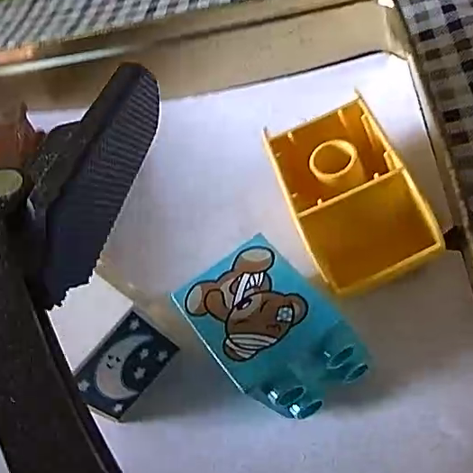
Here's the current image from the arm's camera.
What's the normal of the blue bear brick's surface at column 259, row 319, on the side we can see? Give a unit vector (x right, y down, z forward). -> [-0.38, -0.51, -0.77]
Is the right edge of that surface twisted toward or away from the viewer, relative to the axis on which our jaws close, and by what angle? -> Toward by 16 degrees
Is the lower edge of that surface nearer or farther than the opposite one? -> Nearer
